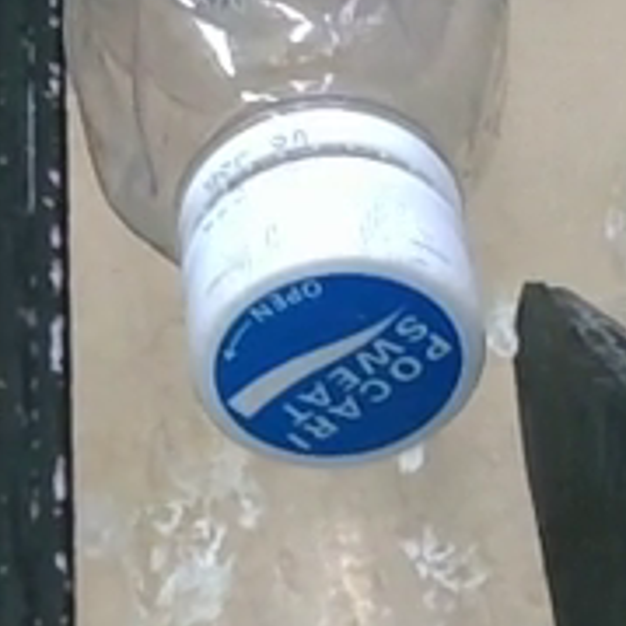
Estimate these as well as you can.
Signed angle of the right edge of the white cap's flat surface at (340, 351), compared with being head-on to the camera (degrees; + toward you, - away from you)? -4
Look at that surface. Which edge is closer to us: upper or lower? The upper edge
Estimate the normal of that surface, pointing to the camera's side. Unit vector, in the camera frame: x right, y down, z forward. [0.03, 0.64, -0.77]
